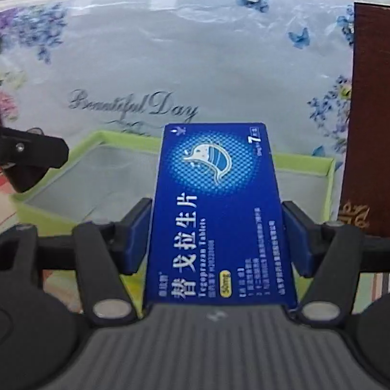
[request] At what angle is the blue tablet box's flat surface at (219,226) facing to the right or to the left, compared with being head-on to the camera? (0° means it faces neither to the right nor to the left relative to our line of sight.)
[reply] 1° left
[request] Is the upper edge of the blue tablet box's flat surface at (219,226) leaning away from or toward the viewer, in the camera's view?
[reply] Away
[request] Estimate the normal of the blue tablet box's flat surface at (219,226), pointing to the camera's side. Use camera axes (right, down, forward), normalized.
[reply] x=-0.06, y=-0.65, z=-0.75
